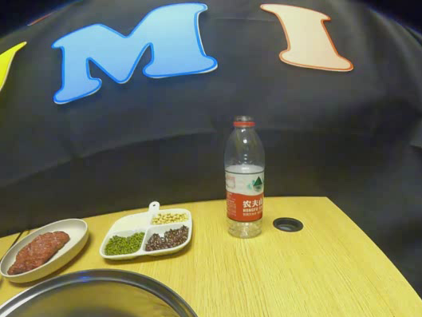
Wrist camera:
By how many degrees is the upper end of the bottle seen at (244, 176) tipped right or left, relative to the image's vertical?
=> 1 deg left.
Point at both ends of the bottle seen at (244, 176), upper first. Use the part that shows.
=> (243, 116) and (244, 237)
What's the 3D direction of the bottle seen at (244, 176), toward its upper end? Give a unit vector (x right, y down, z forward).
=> (-0.04, -1.00, 0.00)
